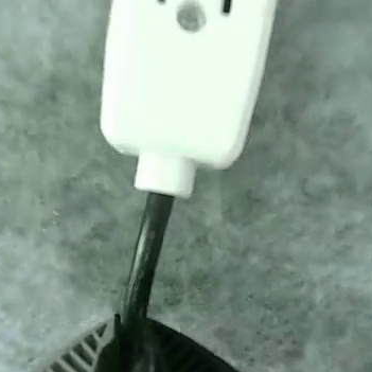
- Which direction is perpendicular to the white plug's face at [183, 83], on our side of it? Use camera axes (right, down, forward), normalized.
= (-0.03, 0.13, -0.99)
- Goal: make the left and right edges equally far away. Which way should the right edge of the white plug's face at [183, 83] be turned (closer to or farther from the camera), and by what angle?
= Turn it farther from the camera by 2°
